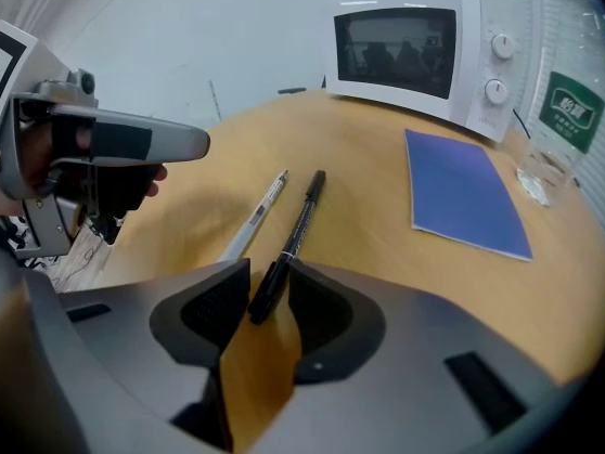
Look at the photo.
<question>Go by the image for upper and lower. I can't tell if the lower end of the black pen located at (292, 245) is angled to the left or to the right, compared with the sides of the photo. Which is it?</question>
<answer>To the left.</answer>
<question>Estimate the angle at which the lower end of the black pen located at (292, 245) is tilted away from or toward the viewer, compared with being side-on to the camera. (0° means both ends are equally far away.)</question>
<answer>Toward the viewer by 29°.</answer>
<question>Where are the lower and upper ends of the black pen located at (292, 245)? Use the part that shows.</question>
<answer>(253, 322) and (322, 171)</answer>
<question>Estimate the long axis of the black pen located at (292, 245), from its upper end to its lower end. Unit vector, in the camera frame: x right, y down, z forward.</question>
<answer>x=-0.34, y=0.80, z=-0.50</answer>
